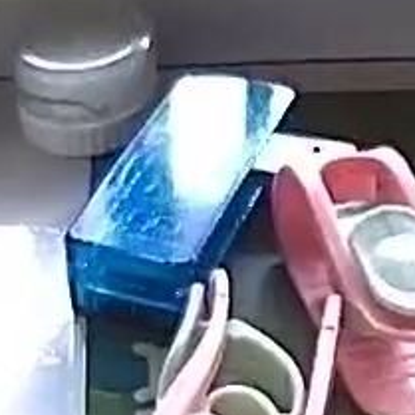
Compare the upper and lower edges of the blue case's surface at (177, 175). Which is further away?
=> Upper.
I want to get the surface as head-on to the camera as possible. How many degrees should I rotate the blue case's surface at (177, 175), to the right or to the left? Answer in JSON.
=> {"turn": "right", "degrees": 2}
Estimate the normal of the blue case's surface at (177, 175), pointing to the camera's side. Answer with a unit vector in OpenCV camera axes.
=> (-0.01, -0.77, -0.63)
